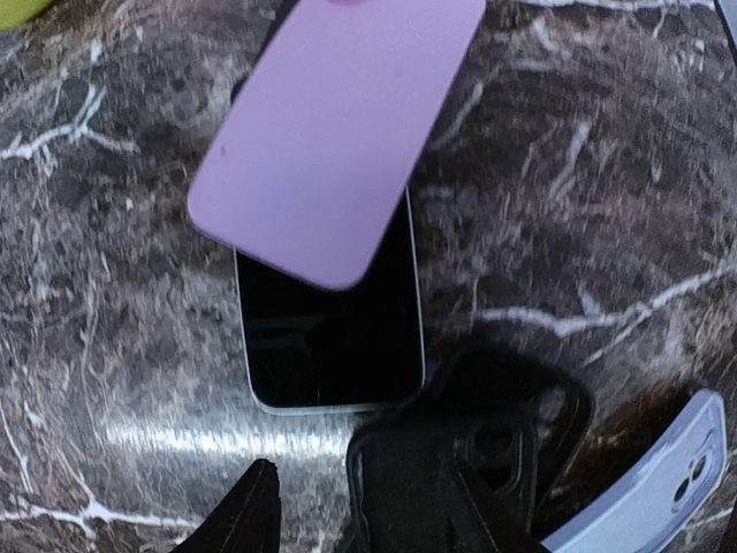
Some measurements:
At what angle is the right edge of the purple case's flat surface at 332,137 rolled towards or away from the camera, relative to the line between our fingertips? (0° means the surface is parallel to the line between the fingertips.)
Away by 3 degrees.
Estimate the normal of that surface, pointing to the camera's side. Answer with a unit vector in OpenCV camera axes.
x=0.07, y=-0.01, z=-1.00
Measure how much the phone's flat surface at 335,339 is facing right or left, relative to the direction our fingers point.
0 degrees.
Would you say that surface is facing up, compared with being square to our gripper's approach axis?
Yes.
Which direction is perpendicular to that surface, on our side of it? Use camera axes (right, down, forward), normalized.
x=0.01, y=0.01, z=-1.00
